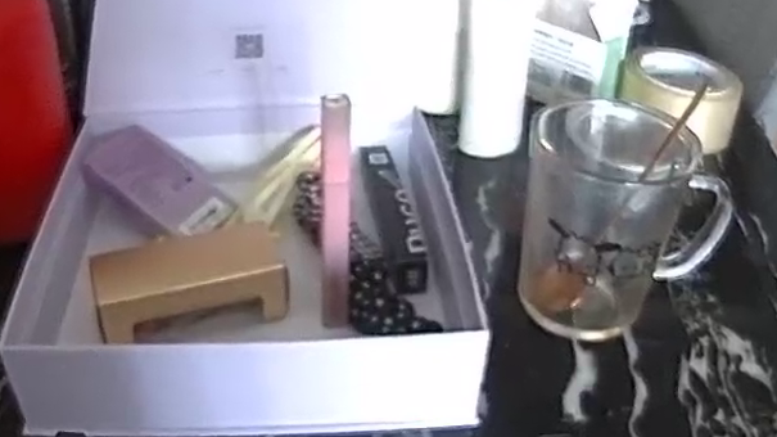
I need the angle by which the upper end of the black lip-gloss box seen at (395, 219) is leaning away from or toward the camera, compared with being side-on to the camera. 52 degrees away
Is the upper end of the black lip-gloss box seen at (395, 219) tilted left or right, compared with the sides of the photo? left
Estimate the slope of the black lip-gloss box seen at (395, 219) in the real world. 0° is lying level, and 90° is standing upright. 1 degree
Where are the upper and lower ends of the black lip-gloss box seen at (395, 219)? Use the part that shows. (372, 145) and (417, 293)
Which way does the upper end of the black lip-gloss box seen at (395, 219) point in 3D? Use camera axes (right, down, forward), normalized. x=-0.17, y=-0.59, z=0.79
